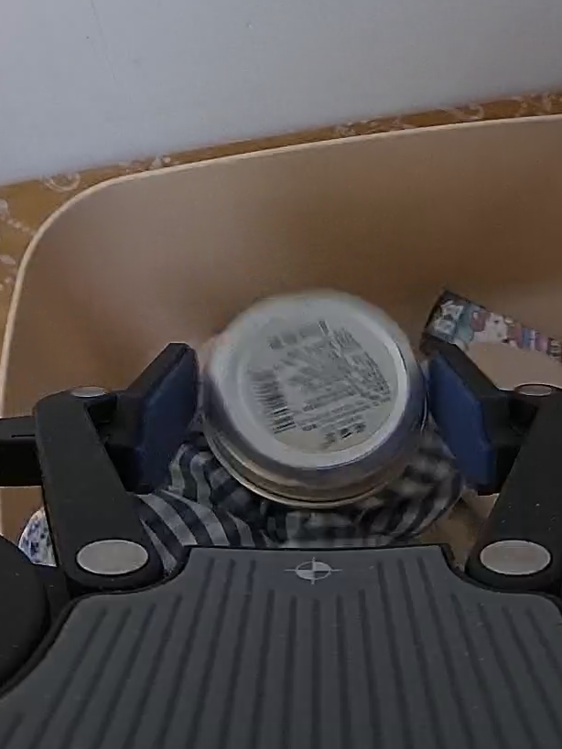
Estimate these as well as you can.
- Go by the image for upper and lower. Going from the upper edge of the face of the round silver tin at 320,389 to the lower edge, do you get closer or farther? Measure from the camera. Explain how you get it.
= Normal (right, down, forward): (-0.06, -0.39, -0.92)
Result: Closer
